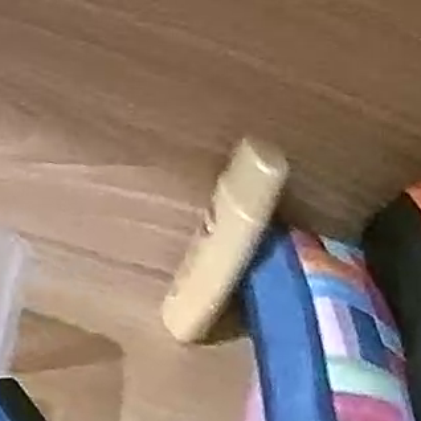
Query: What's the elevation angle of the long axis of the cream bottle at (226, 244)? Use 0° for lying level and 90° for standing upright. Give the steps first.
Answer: Ends: lower (176, 341); upper (270, 144)
Axis, upper to lower (right, down, forward): (-0.39, 0.81, 0.45)
Up: (0.41, -0.80, -0.44)
Result: 89°
